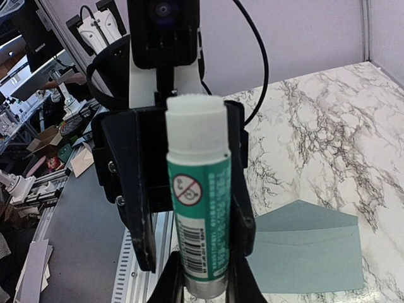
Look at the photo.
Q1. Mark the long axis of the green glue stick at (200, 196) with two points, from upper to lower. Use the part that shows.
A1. (195, 94) and (205, 299)

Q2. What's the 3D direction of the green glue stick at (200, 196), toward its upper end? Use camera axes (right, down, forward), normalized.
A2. x=-0.04, y=-0.95, z=-0.31

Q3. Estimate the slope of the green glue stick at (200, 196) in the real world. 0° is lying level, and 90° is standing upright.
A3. 59 deg

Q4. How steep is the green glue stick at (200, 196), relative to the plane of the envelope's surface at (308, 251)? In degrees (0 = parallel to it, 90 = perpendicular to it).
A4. 59 deg

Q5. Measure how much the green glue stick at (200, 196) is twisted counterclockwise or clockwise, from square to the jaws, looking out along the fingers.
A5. CCW by 2 deg

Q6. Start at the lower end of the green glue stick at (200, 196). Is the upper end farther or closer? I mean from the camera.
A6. closer

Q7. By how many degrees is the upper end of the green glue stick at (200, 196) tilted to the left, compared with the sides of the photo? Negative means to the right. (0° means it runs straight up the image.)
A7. 3

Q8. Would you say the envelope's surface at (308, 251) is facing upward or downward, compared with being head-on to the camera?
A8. up

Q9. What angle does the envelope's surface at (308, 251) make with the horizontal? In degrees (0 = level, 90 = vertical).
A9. 0 deg

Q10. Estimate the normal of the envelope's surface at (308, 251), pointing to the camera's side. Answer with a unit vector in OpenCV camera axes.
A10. x=-0.34, y=-0.67, z=-0.65

